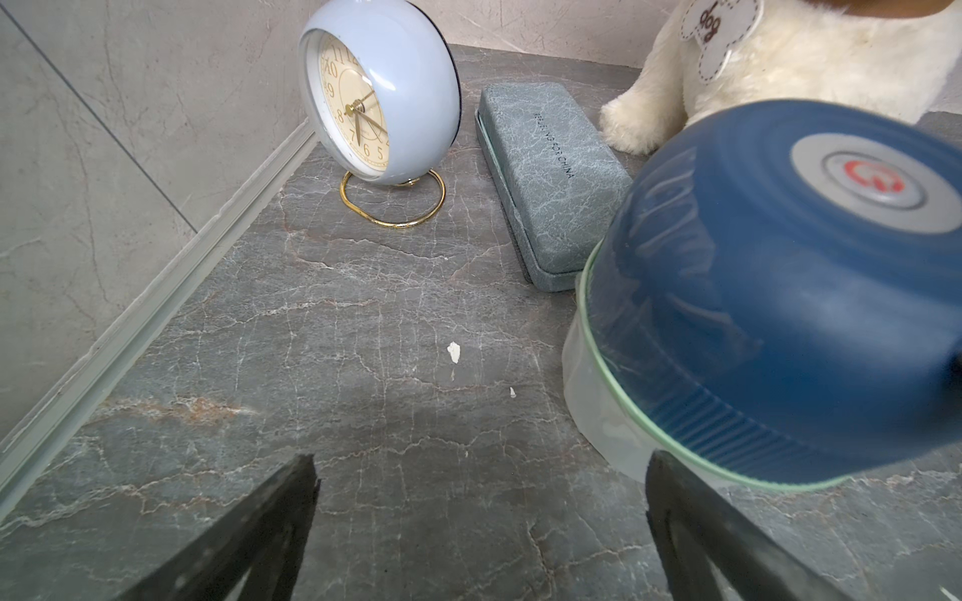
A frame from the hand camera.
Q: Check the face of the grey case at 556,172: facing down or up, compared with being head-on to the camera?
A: up
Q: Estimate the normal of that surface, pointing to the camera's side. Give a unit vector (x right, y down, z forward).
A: (0.00, -0.55, -0.84)
